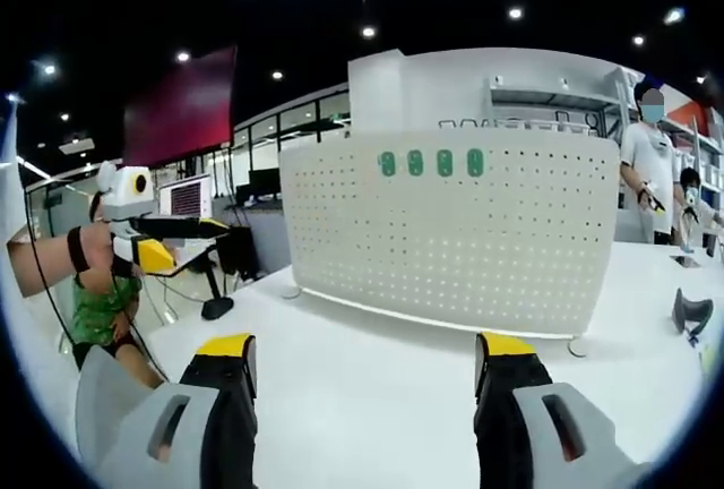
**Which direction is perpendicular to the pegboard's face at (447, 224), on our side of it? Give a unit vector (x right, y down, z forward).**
[-0.50, 0.30, -0.81]

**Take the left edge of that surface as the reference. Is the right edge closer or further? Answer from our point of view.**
closer

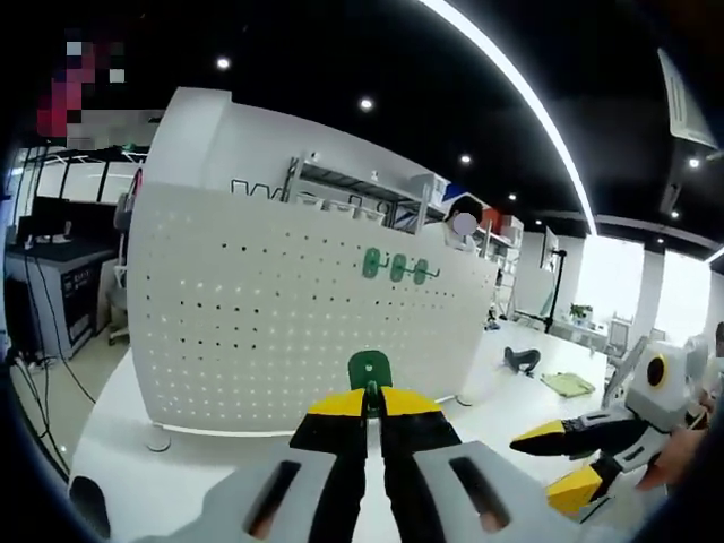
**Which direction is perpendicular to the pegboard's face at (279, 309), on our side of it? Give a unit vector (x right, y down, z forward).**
[0.47, 0.17, -0.87]

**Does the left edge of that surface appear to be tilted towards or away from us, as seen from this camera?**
towards us

